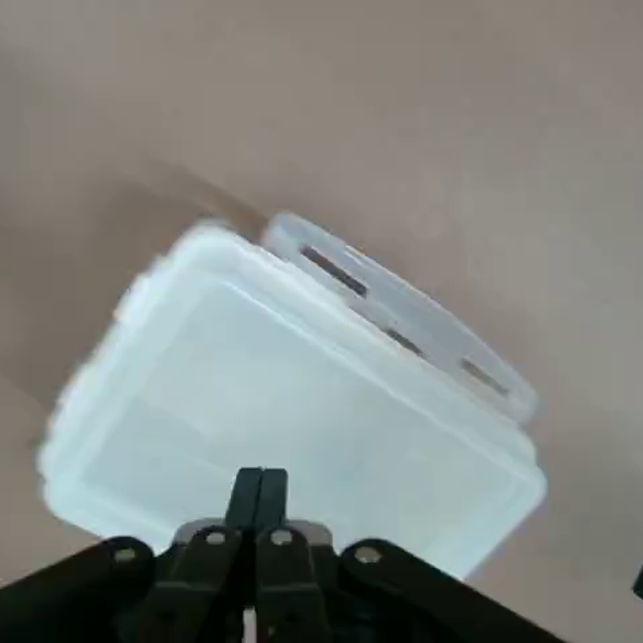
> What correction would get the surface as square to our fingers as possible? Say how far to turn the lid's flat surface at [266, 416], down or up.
turn it 25° up
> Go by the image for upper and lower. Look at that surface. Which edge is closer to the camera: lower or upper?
upper
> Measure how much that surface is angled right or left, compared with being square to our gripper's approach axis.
2° right
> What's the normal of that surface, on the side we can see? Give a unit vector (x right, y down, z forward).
[0.06, 0.53, -0.85]
